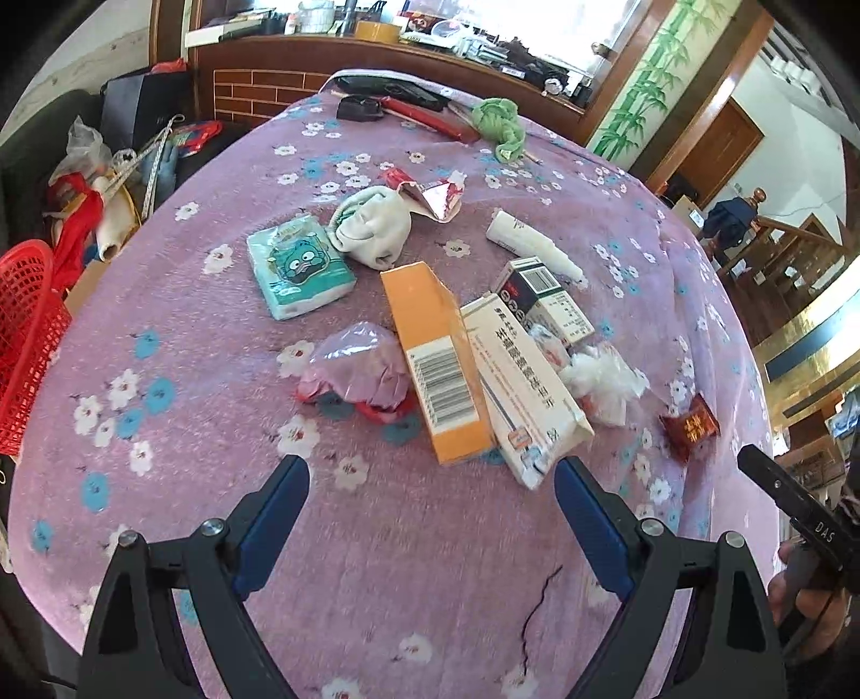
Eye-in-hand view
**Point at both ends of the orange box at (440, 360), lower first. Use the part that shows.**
(469, 457) and (410, 263)

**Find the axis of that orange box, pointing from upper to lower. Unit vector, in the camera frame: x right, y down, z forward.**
[0.26, 0.89, -0.37]

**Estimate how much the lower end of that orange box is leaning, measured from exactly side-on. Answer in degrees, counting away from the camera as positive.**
-22

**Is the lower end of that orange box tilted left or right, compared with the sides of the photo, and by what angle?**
17° right.

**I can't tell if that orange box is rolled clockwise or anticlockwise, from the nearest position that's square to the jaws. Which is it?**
Anticlockwise.

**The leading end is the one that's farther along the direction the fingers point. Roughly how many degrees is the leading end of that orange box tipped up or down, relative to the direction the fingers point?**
55° up.

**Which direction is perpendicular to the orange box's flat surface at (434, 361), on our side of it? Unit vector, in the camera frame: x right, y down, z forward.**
[-0.16, -0.32, -0.93]

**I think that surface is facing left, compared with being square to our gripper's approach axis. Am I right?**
Yes.

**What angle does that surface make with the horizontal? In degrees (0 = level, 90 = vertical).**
28°.

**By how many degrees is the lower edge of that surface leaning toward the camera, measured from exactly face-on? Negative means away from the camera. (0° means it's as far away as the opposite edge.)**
17

